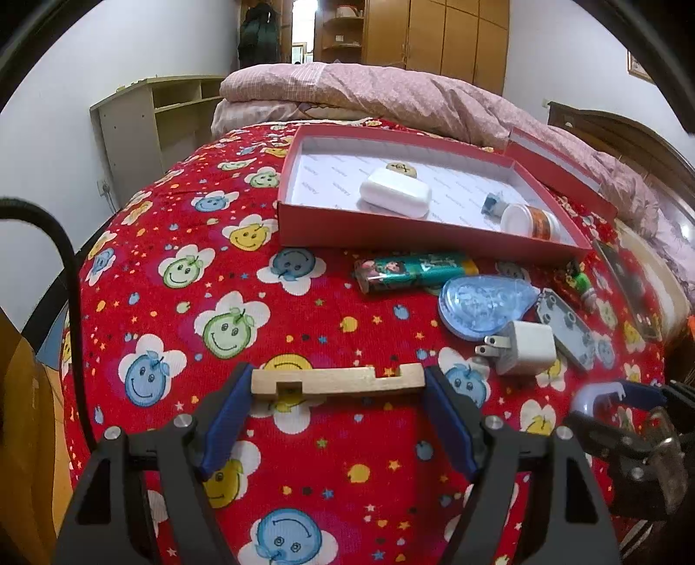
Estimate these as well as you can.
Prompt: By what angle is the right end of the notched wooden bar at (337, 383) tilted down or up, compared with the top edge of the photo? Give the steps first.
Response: Ends: right (424, 380); left (250, 379)
Result: 0 degrees.

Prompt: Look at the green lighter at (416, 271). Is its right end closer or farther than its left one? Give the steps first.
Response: Ends: right (476, 264); left (355, 279)
Axis, left to right (right, down, forward): (0.97, -0.13, 0.22)
Result: Farther.

